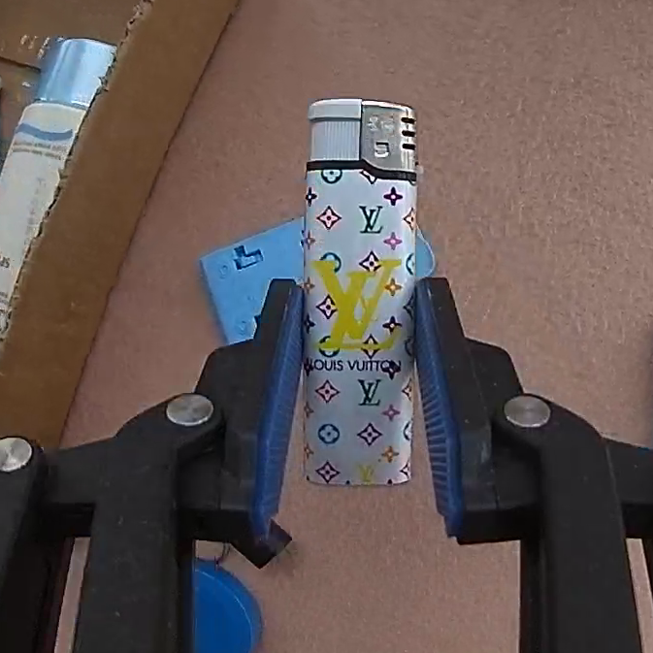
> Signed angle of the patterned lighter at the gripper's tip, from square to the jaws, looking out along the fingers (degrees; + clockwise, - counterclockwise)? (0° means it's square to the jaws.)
1
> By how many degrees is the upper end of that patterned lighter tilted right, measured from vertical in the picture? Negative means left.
1
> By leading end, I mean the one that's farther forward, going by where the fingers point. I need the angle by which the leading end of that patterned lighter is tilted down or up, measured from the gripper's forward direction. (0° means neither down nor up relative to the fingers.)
64 degrees up
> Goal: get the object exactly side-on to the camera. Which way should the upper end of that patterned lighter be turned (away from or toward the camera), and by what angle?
turn it 3 degrees away from the camera
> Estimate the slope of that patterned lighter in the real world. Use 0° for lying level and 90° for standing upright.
11 degrees
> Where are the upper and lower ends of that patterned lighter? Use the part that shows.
364,99 and 355,487
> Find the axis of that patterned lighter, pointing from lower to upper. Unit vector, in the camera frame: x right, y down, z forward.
[0.02, -0.99, -0.11]
